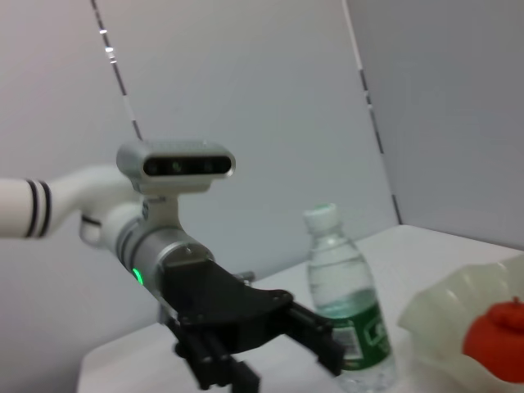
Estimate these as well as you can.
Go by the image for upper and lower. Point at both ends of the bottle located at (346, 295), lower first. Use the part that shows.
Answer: (380, 391) and (316, 208)
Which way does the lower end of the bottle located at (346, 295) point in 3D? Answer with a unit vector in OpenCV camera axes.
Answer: [0.33, 0.95, -0.01]
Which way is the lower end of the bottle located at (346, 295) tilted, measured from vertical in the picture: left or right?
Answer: Right
